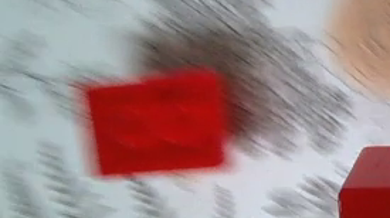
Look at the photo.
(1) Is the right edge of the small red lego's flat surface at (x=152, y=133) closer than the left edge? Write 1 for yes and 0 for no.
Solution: 1
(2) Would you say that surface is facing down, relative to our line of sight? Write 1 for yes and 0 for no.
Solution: 1
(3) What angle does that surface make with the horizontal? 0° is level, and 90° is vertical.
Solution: 2°
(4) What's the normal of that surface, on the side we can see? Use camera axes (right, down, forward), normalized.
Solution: x=-0.53, y=0.09, z=-0.84
